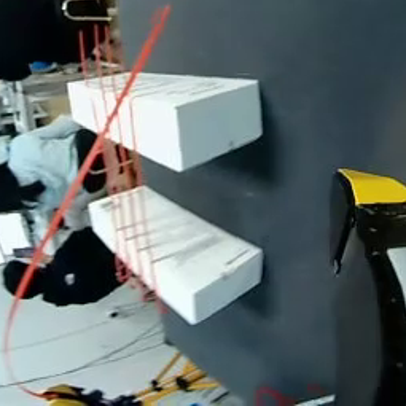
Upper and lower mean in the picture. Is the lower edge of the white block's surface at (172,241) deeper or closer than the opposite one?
Closer
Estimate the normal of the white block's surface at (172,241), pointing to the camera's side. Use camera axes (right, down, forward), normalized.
(-0.05, -0.86, -0.51)
